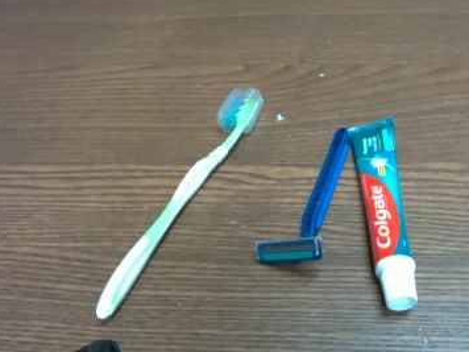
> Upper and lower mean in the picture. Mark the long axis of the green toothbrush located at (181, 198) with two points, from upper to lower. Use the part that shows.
(260, 92) and (95, 316)
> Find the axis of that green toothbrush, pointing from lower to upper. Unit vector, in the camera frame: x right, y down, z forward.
x=0.48, y=-0.71, z=0.52
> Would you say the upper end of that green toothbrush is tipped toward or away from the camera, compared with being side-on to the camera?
away
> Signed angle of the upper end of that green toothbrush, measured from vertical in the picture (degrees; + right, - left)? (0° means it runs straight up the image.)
37
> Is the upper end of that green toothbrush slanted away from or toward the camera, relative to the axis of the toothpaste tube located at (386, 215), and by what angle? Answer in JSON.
{"direction": "toward", "degrees": 14}
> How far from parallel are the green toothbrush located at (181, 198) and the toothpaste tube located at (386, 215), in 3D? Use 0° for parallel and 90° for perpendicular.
24 deg
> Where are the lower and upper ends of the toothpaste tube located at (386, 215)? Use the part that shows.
(402, 310) and (370, 121)
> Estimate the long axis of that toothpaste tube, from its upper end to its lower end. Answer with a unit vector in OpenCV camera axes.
x=-0.10, y=0.72, z=-0.68
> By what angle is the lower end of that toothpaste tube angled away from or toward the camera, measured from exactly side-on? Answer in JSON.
{"direction": "toward", "degrees": 40}
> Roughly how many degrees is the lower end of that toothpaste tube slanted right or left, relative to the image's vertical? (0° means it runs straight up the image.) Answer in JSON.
{"direction": "right", "degrees": 9}
